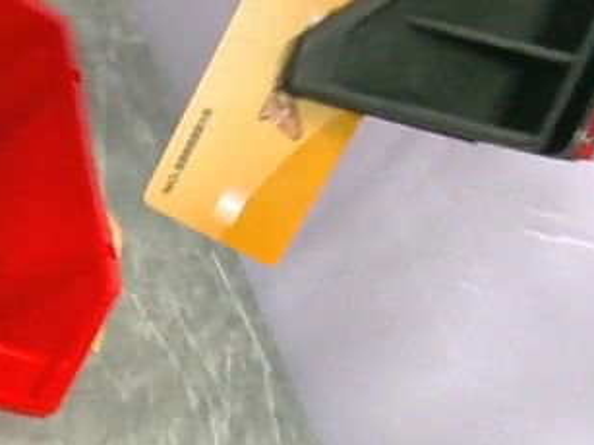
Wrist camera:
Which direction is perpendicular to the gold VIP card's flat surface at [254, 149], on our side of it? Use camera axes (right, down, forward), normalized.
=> (0.46, 0.26, -0.85)
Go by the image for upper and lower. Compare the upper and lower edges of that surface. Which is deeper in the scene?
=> lower
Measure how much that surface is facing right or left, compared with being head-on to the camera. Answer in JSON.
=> {"direction": "right", "degrees": 25}
